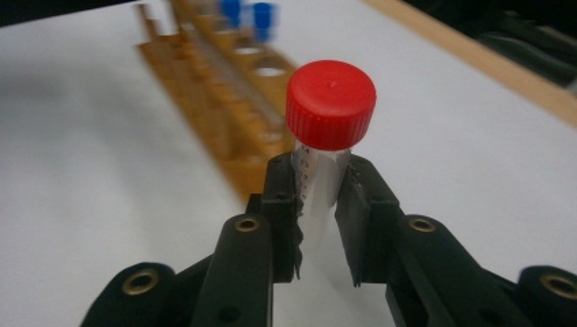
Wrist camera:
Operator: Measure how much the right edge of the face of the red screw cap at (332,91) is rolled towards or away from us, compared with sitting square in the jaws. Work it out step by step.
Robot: Normal (right, down, forward): x=0.04, y=-0.52, z=-0.85
Line between the fingertips: x=1.00, y=0.01, z=0.01
Result: 2 degrees away from us.
